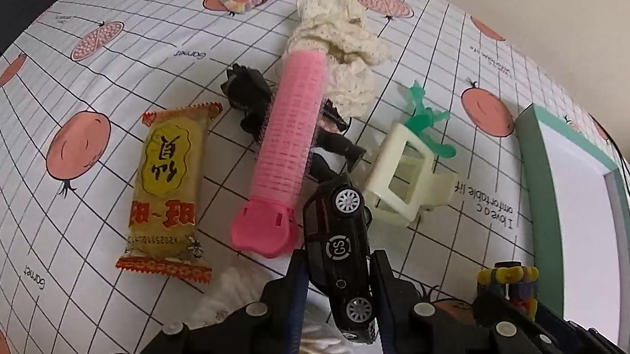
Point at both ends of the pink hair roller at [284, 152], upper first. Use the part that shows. [313, 49] and [261, 256]
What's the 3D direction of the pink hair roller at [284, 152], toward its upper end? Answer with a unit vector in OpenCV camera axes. (0.20, -0.96, 0.21)
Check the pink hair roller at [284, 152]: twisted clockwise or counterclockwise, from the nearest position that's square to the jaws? CW.
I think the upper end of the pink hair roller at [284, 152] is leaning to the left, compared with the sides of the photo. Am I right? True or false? False.
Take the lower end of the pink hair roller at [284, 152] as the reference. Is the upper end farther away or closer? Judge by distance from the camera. Farther away.
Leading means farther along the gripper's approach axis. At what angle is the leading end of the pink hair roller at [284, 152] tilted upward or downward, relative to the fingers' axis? 64° up.
